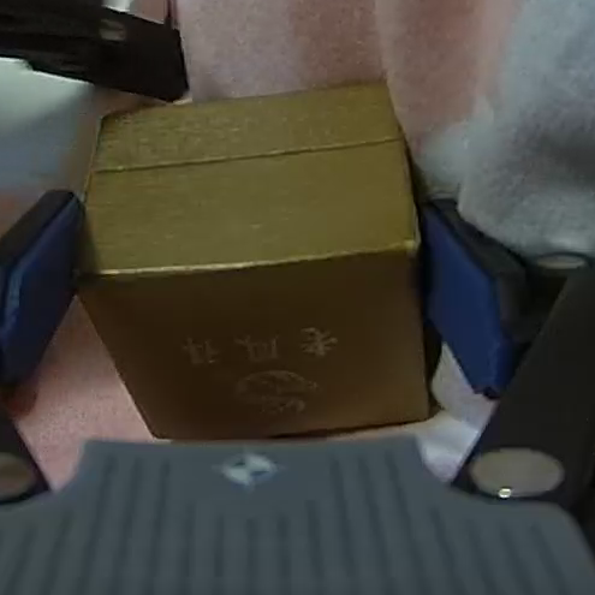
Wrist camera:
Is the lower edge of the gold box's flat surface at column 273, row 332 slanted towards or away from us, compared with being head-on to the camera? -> Away
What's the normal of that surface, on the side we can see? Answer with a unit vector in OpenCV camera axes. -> [-0.01, 0.73, -0.69]
